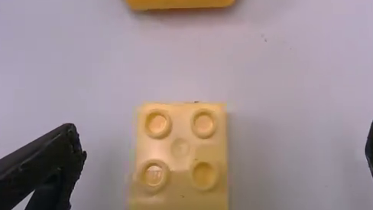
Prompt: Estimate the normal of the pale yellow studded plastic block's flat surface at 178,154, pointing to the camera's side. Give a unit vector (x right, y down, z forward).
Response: x=-0.01, y=-0.14, z=-0.99

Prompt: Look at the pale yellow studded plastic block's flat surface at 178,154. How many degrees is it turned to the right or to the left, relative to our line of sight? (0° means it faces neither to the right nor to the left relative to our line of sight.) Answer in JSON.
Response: {"direction": "left", "degrees": 2}

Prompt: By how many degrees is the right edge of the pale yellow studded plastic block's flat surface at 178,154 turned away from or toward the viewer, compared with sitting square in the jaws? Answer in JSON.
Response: {"direction": "away", "degrees": 7}

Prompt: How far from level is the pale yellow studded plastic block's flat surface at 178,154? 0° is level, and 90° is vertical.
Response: 5 degrees.

